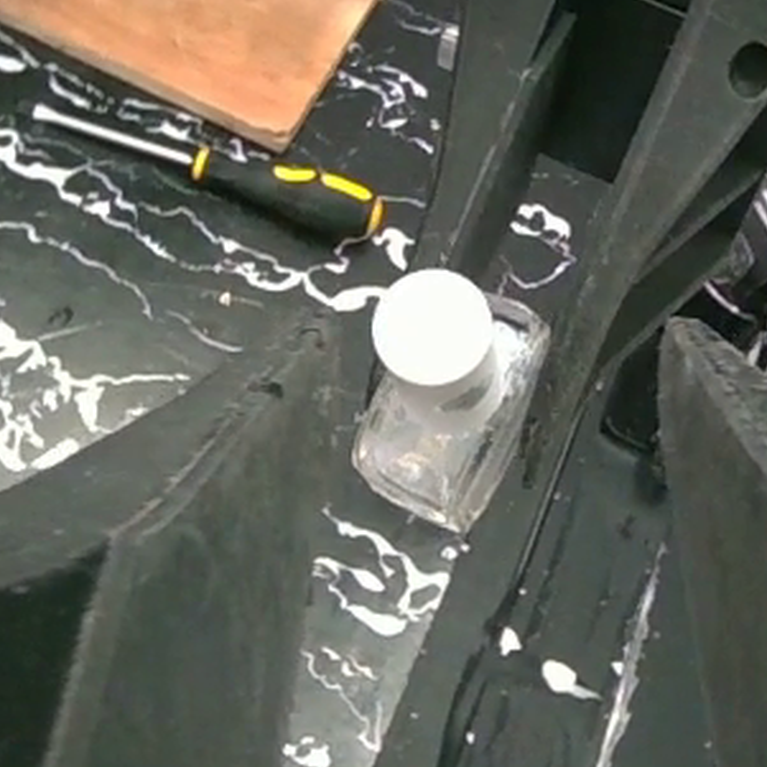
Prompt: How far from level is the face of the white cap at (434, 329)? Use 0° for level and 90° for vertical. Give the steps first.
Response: Normal (right, down, forward): [-0.13, -0.25, -0.96]
Up: [0.24, -0.41, -0.88]
Result: 24 deg.

